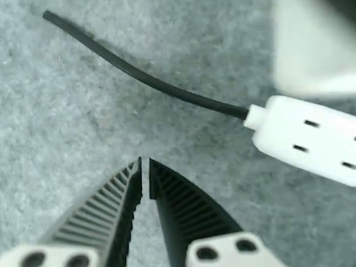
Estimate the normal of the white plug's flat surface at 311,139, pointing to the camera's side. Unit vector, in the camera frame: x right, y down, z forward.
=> [-0.18, 0.06, -0.98]
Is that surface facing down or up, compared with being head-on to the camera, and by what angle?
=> 5 degrees down
